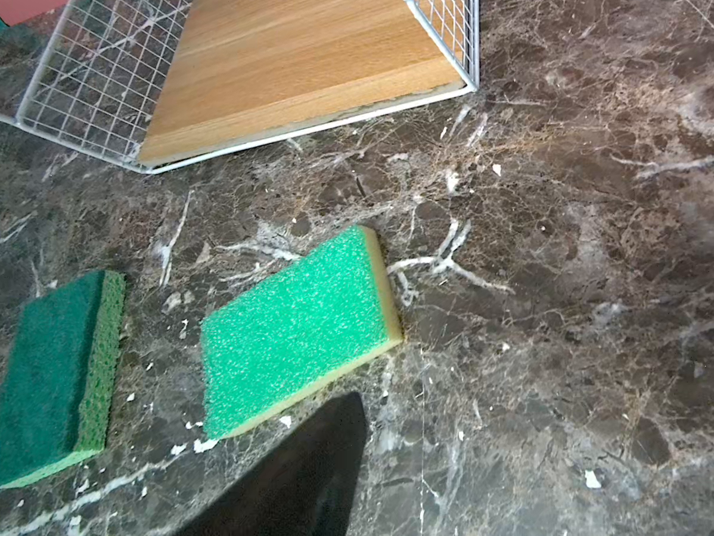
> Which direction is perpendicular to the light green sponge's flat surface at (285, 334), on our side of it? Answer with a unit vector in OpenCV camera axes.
[-0.62, -0.19, -0.76]
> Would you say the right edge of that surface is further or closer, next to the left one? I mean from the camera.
closer
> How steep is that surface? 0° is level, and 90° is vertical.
1 degree
